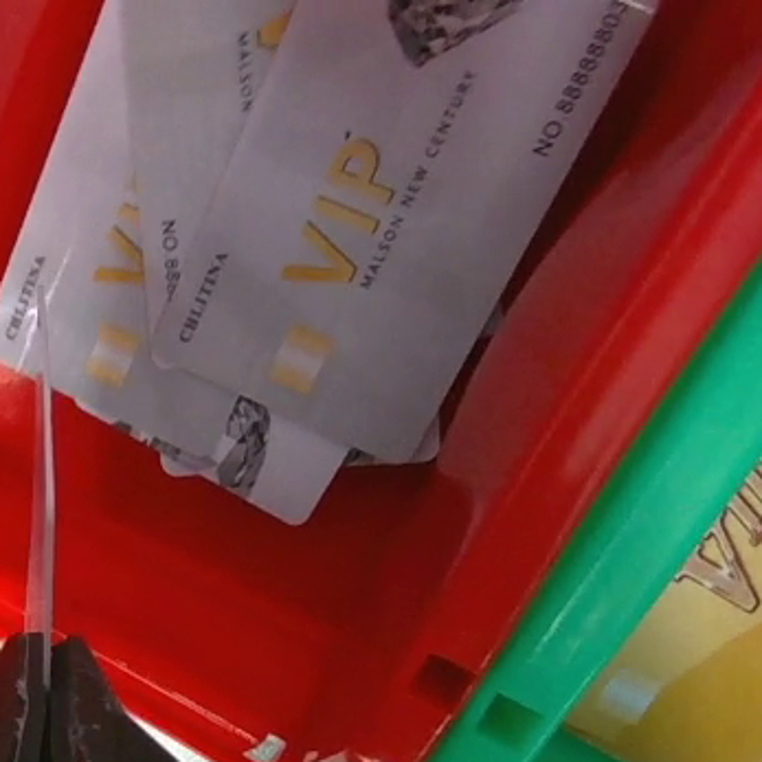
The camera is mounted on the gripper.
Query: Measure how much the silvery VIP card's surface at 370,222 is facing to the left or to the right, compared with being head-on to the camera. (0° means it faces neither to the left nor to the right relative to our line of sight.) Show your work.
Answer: Normal (right, down, forward): (0.01, 0.06, -1.00)
Result: 1 degree left.
